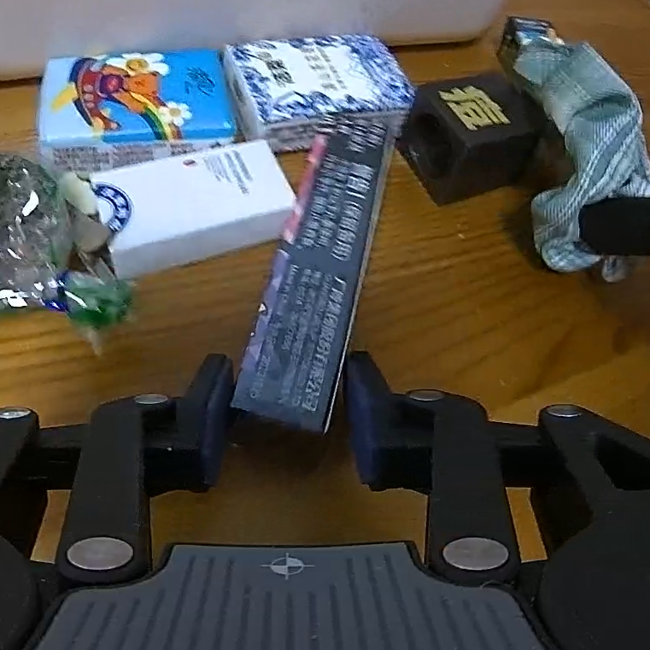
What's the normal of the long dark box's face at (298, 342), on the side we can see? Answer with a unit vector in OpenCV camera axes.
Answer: (0.22, -0.51, -0.83)
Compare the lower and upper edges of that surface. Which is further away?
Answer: The upper edge
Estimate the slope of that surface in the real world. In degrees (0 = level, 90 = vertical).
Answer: 3°
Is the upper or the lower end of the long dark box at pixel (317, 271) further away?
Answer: The upper end
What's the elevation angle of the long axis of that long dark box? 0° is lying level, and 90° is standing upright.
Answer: 7°
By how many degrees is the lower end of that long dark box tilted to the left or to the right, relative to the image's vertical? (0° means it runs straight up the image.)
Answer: To the left by 14°
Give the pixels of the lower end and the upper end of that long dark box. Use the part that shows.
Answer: (277, 425) and (355, 116)
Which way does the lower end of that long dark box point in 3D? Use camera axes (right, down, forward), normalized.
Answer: (-0.17, 0.77, -0.62)
